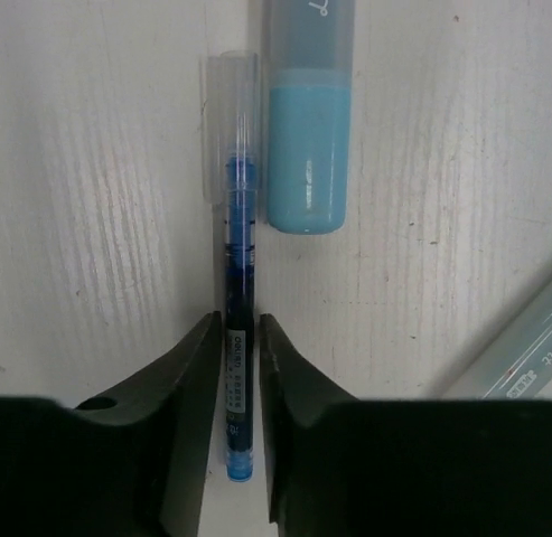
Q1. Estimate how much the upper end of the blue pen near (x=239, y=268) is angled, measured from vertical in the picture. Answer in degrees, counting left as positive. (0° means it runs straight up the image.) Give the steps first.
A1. Ends: upper (x=240, y=52); lower (x=238, y=481)
Result: 0

